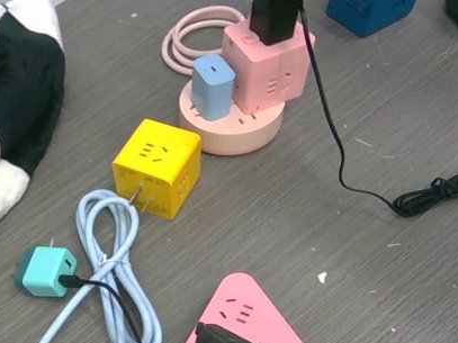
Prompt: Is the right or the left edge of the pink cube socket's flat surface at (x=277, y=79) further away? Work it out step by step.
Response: Normal (right, down, forward): (0.46, 0.68, -0.57)
Result: the right edge

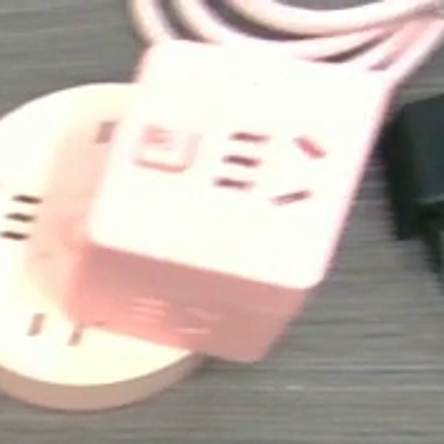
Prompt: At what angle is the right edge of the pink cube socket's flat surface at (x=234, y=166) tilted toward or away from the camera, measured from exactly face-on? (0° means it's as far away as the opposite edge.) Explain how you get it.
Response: Normal (right, down, forward): (0.16, -0.40, -0.90)
Result: 10° away from the camera

